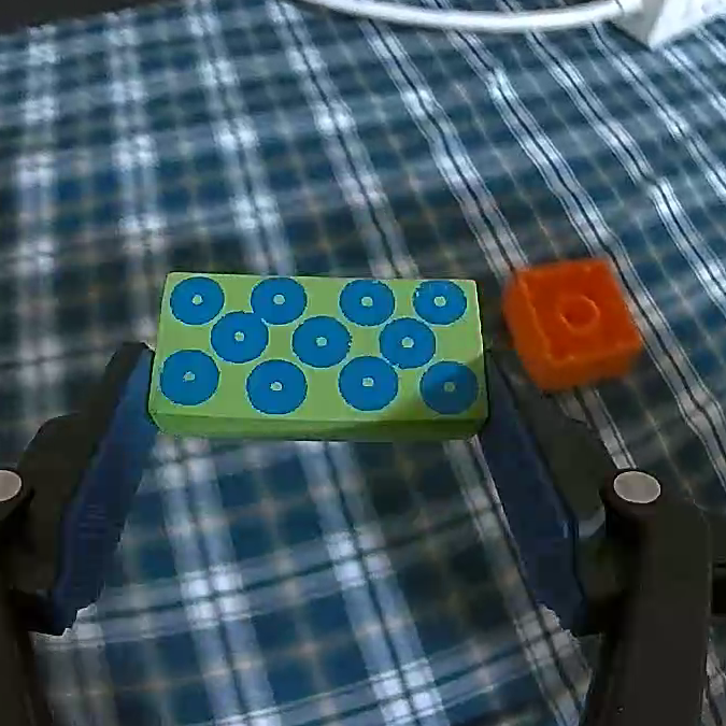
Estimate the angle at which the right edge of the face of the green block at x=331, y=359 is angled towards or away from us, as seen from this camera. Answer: 2° away
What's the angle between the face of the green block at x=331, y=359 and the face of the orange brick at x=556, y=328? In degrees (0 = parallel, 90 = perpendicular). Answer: 3°
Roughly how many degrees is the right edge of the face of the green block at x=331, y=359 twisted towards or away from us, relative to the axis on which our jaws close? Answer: 0°
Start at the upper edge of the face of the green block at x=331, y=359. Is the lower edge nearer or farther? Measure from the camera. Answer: Nearer
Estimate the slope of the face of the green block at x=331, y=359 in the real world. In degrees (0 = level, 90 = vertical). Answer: 6°
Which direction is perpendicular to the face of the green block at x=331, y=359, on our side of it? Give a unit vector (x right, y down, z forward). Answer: x=0.08, y=-0.35, z=-0.93
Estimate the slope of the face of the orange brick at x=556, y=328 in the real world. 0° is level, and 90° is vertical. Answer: 4°
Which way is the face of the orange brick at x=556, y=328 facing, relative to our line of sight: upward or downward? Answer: Up
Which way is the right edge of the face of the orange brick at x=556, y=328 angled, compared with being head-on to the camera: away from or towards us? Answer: Away
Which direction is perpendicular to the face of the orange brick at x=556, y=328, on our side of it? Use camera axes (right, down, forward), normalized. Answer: x=0.12, y=-0.38, z=-0.92
